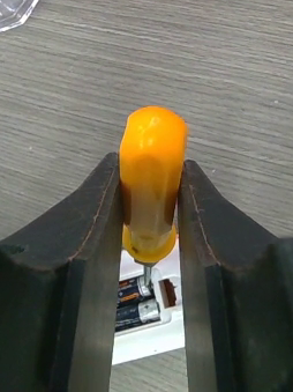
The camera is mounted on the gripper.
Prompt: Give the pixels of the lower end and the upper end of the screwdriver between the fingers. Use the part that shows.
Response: column 145, row 284 and column 155, row 106

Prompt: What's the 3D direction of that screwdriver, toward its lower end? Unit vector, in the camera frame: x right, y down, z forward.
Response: (-0.03, 0.56, 0.83)

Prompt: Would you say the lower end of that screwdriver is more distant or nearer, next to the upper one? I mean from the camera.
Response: More distant

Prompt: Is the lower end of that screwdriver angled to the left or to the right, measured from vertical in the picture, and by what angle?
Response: 3 deg left

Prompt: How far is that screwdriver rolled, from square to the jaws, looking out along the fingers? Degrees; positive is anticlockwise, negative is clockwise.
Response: -2

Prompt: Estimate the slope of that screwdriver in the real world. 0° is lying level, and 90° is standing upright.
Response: 58 deg

